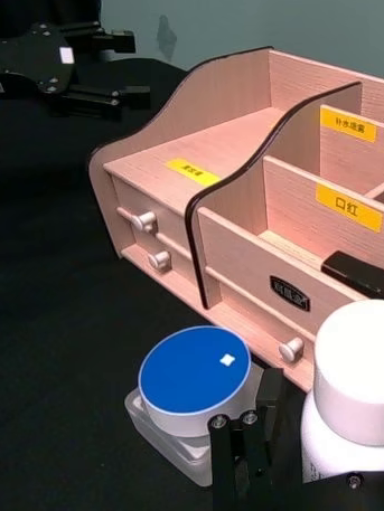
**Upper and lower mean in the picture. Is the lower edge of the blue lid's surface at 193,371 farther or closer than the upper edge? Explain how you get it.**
Normal (right, down, forward): (-0.19, -0.79, -0.59)
Result: closer

